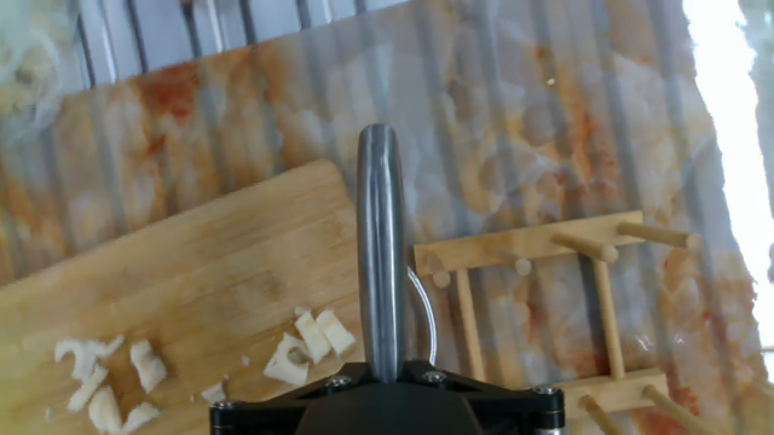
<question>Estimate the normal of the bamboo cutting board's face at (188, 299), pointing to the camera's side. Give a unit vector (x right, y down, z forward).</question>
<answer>(-0.03, 0.02, -1.00)</answer>
